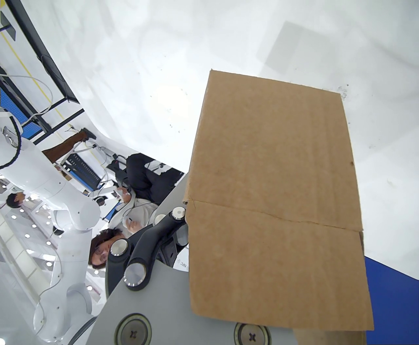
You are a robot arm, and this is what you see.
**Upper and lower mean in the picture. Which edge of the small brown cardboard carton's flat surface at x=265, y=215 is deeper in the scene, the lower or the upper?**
the upper edge

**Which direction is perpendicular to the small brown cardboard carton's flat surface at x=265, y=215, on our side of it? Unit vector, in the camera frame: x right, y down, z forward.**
[0.05, -0.40, -0.91]

